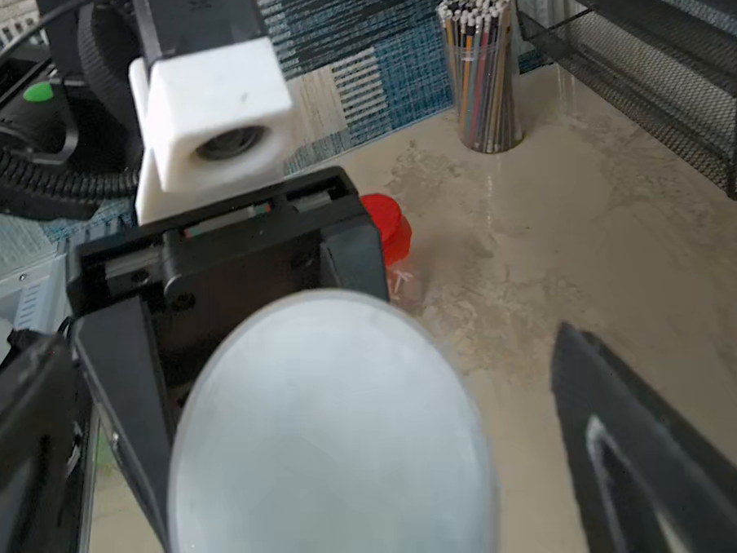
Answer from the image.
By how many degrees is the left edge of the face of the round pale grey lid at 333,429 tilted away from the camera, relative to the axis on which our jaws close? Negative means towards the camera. -1
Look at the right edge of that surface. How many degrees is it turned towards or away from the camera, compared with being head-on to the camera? 2 degrees away
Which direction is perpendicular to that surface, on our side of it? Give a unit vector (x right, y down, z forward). x=0.09, y=-0.31, z=-0.95
